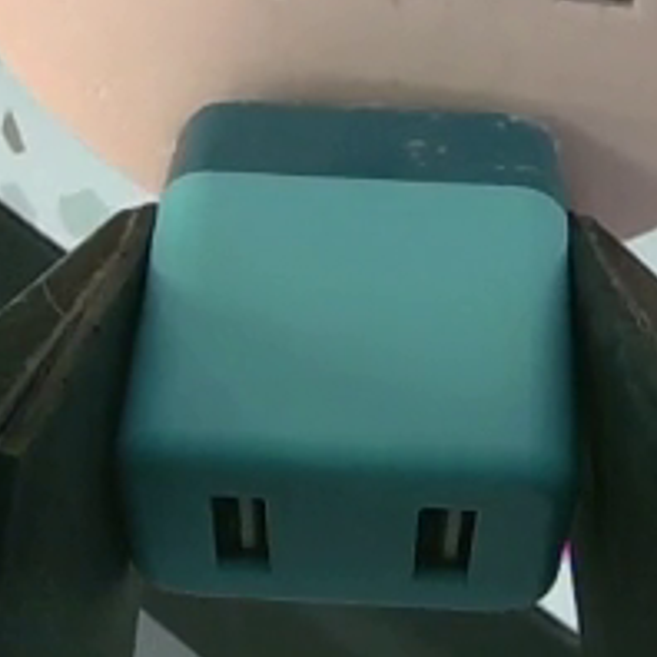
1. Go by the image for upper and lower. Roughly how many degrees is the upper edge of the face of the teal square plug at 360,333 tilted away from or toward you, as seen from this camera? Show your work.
Normal (right, down, forward): x=-0.02, y=-0.48, z=-0.88
Result: Away by 29 degrees.
